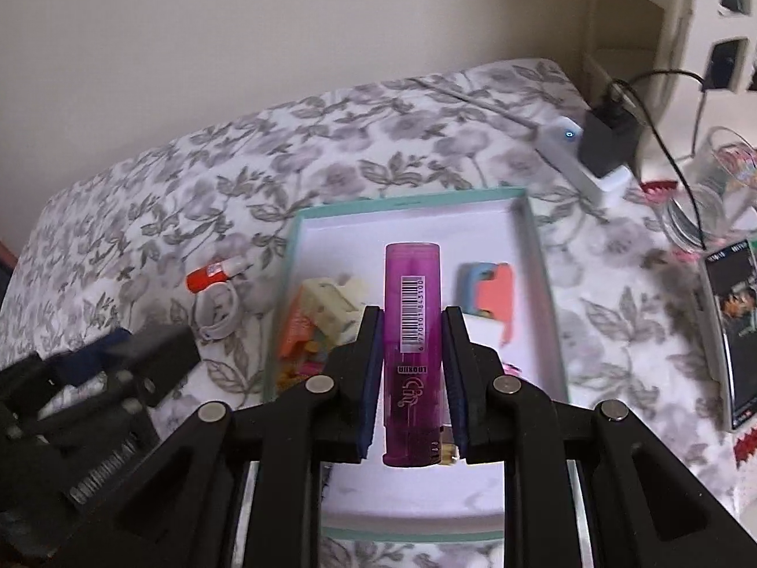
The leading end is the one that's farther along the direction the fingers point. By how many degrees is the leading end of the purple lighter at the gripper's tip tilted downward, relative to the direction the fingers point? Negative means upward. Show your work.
Ends: upper 410,243; lower 416,467
Axis, lower to upper (right, down, forward): [0.00, -0.99, 0.17]
Fingers: [0.08, -0.42, 0.91]
Result: -56

